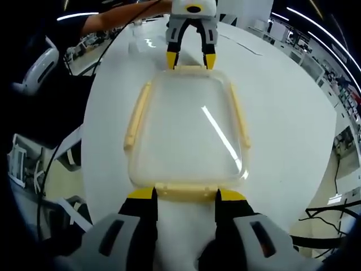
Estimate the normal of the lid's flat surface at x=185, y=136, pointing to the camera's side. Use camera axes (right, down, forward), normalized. (-0.02, -0.47, -0.88)
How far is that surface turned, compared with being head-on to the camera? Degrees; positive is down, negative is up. -28
